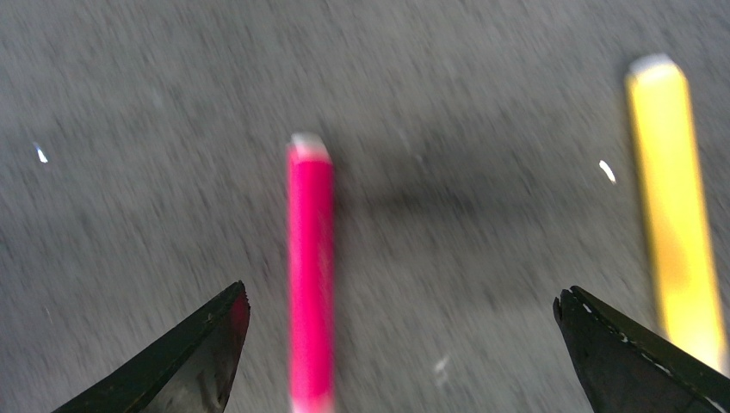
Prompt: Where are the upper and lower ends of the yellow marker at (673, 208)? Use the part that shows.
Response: (652, 55) and (697, 369)

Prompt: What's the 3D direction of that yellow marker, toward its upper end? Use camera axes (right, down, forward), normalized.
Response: (-0.08, -0.99, 0.09)

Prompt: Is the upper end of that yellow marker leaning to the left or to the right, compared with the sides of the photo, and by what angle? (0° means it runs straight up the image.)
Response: 8° to the left

